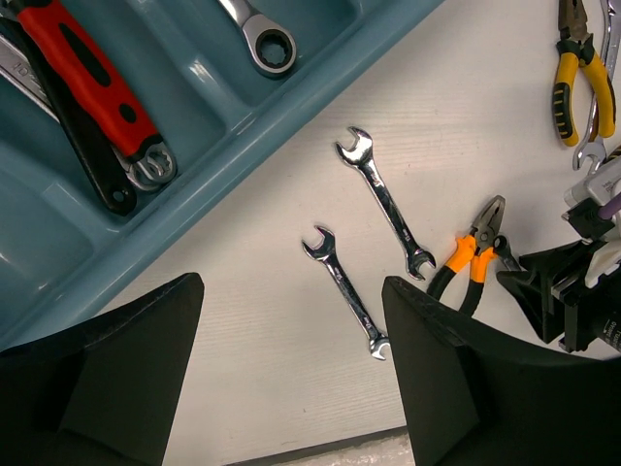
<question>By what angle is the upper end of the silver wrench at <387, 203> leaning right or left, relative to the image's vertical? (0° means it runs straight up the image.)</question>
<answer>left by 29 degrees</answer>
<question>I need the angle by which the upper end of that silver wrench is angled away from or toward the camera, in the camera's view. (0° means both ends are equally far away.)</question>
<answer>toward by 18 degrees</answer>
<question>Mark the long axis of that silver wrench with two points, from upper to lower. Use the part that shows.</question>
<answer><346, 129> and <427, 278></answer>
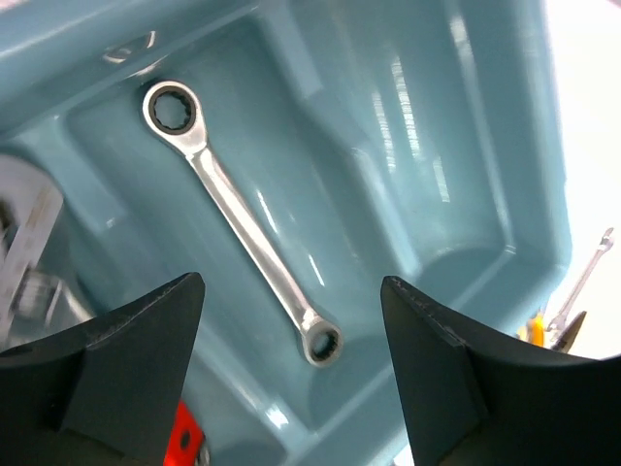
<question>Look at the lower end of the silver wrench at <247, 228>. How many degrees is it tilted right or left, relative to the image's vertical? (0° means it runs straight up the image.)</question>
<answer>right by 34 degrees</answer>
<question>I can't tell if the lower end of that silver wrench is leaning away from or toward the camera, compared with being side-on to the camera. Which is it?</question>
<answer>away</answer>
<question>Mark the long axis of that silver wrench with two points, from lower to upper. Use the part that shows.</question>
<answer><335, 360> and <152, 86></answer>
